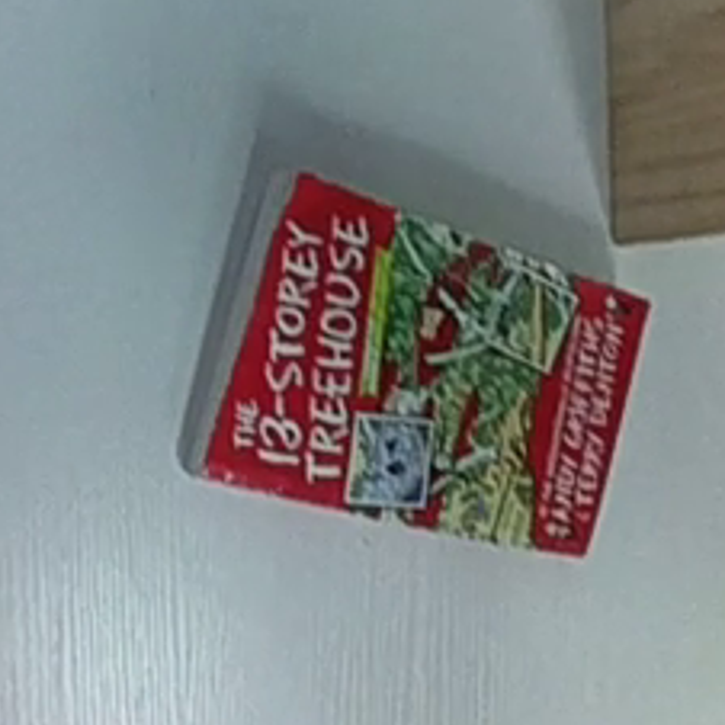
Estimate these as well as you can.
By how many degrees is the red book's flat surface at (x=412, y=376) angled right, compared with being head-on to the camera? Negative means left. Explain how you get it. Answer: Normal (right, down, forward): x=0.45, y=0.09, z=-0.89
Result: 29
